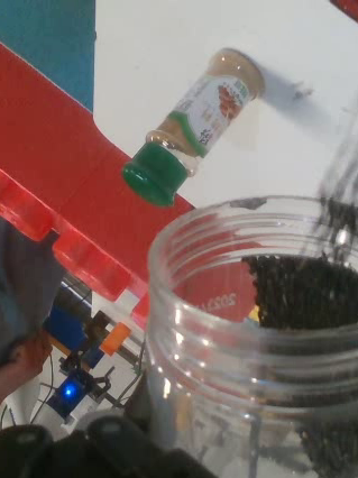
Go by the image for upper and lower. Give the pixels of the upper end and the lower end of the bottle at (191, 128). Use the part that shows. (248, 59) and (137, 193)
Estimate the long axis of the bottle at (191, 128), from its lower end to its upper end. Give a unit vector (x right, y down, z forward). (0.61, -0.76, 0.23)
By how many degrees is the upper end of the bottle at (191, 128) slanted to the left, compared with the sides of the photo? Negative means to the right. -40
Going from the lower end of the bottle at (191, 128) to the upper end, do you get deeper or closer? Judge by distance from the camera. deeper
